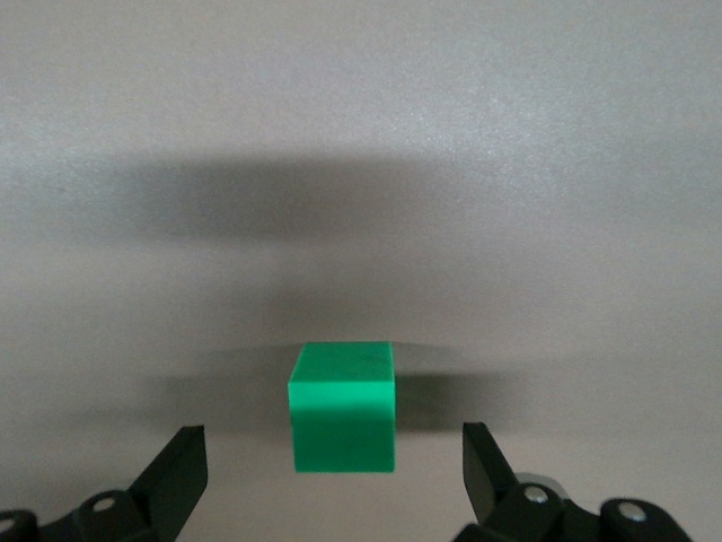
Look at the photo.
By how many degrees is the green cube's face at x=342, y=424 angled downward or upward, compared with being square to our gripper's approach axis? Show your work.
Normal (right, down, forward): [-0.04, 0.19, -0.98]
Fingers: [0.00, -0.11, 0.99]
Result: 5 degrees downward
